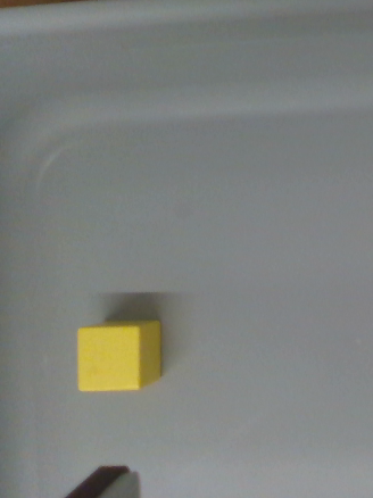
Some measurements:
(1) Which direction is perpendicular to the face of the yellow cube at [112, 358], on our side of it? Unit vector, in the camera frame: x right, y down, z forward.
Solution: x=-0.26, y=-0.05, z=-0.96
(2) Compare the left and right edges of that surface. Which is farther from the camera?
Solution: left
